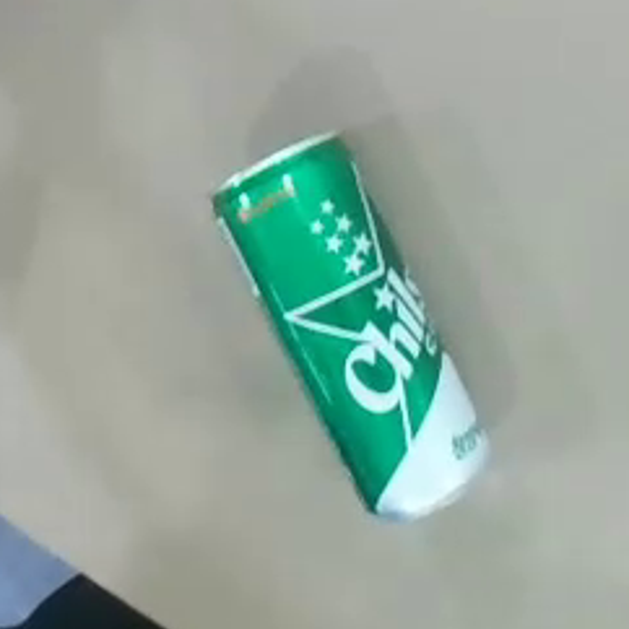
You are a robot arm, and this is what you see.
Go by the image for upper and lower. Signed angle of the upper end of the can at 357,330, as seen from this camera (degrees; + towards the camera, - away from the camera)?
7
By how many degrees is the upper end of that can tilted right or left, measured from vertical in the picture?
left by 27 degrees
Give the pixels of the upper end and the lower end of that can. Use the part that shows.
268,157 and 446,502
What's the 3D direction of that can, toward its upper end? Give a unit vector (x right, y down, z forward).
[-0.46, -0.88, -0.09]
